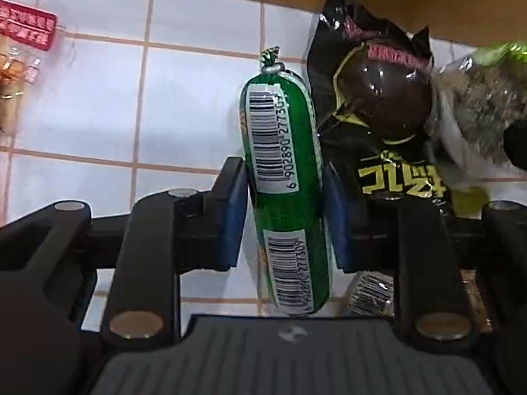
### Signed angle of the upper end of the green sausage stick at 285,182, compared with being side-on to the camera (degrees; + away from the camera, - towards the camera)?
-14

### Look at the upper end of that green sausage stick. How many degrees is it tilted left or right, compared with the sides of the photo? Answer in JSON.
{"direction": "left", "degrees": 10}

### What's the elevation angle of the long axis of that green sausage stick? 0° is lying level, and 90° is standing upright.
18 deg.

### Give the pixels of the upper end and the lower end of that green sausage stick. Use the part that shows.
262,48 and 309,314

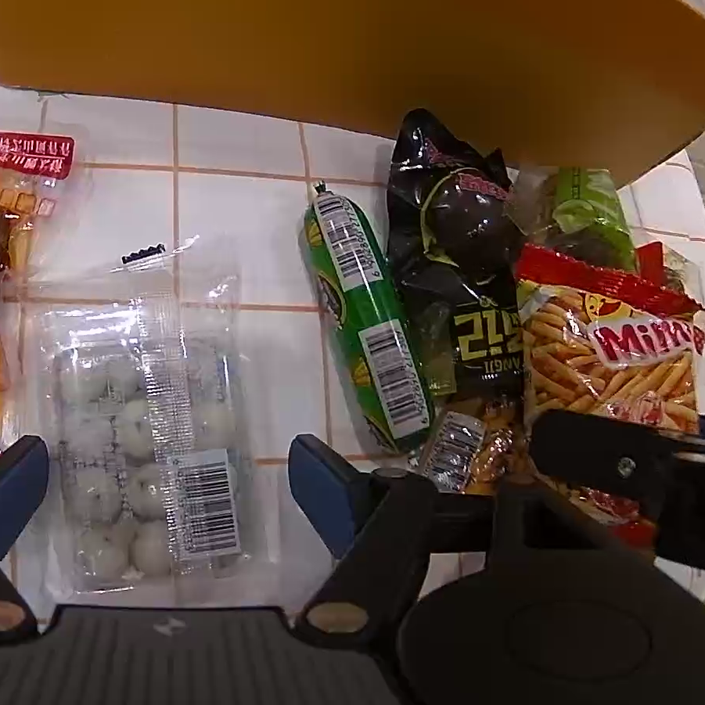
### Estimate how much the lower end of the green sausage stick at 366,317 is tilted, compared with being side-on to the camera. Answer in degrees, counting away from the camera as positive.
-11

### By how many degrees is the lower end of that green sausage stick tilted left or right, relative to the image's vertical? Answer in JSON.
{"direction": "right", "degrees": 19}

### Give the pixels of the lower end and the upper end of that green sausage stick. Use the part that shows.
408,451 and 317,184

